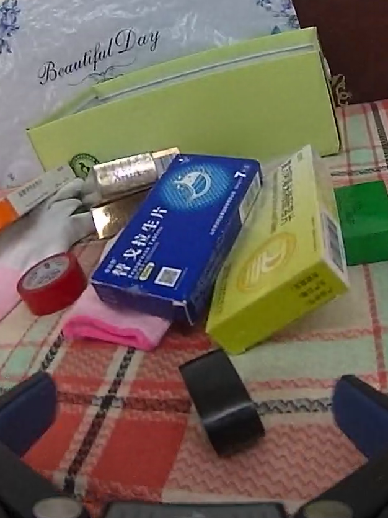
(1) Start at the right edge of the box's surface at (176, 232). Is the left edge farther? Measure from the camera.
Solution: yes
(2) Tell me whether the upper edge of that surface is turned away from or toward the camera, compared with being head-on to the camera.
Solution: away
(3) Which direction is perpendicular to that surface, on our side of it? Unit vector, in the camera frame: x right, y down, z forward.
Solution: (-0.20, -0.66, -0.72)
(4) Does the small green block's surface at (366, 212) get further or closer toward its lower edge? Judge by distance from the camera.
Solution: closer
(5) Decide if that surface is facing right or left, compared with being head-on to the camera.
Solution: left
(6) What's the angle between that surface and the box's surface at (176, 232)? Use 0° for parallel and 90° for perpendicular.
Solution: 15 degrees
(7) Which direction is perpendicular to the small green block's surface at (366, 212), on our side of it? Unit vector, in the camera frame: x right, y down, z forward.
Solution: (-0.30, -0.80, -0.52)
